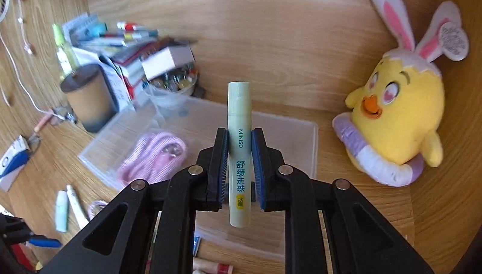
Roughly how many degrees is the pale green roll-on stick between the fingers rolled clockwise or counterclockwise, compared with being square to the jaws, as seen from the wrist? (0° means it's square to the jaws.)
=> 1° counterclockwise.
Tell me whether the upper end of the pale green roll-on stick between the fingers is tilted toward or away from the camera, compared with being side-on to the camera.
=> Toward.
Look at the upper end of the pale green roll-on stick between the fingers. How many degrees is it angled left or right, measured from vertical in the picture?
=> 0°.
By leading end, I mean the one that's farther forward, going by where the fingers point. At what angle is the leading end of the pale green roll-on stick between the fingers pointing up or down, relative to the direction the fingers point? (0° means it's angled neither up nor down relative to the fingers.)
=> 65° up.
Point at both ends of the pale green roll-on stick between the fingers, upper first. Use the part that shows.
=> (239, 81) and (240, 227)
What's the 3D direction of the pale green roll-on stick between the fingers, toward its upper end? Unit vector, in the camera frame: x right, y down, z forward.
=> x=-0.01, y=-1.00, z=-0.08
